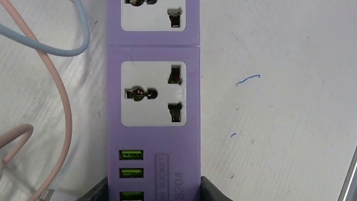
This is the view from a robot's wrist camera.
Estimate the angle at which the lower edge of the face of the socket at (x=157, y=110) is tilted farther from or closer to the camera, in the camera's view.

5 degrees closer

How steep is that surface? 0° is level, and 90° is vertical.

18 degrees

